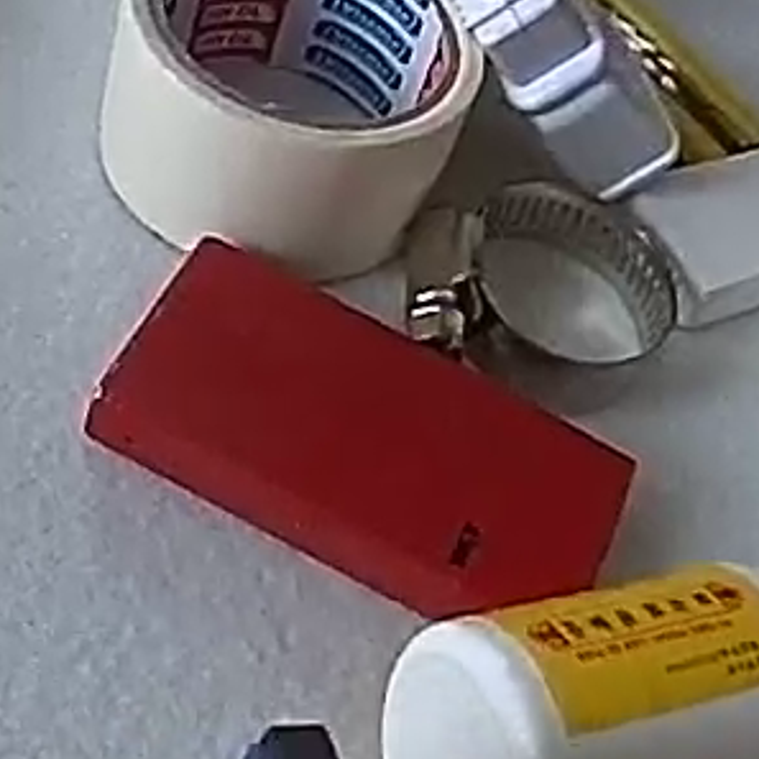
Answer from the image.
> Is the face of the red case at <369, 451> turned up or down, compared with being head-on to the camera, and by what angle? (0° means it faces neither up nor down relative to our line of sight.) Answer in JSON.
{"direction": "up", "degrees": 33}
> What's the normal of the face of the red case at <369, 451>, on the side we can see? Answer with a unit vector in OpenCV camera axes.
x=0.28, y=-0.56, z=-0.78
